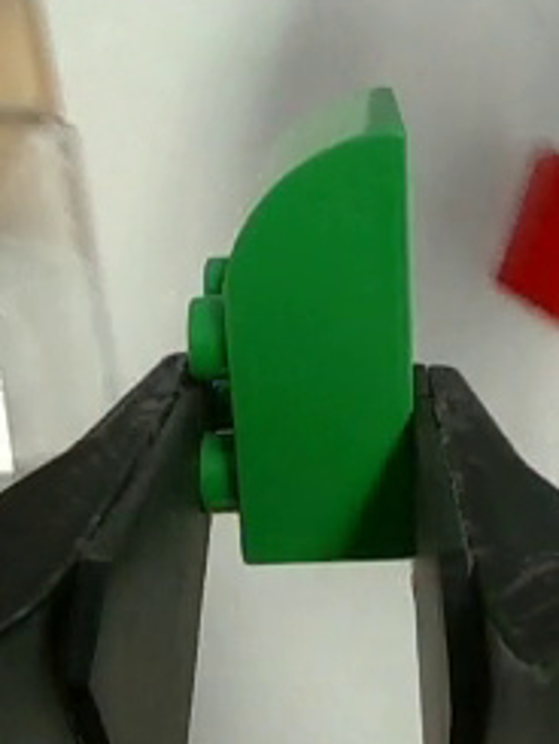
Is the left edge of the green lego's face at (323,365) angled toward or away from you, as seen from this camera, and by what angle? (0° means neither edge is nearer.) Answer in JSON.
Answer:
{"direction": "away", "degrees": 4}
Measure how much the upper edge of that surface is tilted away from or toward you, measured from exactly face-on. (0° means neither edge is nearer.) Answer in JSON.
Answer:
{"direction": "toward", "degrees": 20}
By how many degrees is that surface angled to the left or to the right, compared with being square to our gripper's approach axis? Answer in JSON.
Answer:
{"direction": "left", "degrees": 2}
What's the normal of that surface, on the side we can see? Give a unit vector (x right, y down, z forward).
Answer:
(-0.10, 0.35, -0.93)
